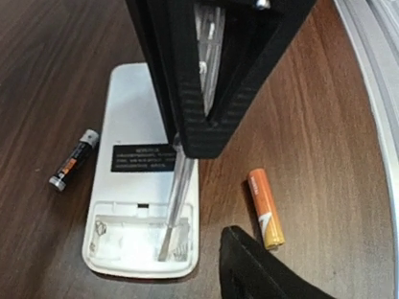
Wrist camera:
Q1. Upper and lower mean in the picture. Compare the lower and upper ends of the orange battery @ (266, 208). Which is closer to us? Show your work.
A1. Ends: upper (255, 169); lower (275, 247)
Axis, lower to upper (right, down, forward): (-0.19, -0.83, 0.52)
Result: lower

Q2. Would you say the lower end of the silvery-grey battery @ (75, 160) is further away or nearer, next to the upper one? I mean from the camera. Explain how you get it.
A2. Ends: lower (53, 187); upper (96, 132)
Axis, upper to lower (right, down, forward): (-0.37, 0.75, -0.55)
Result: nearer

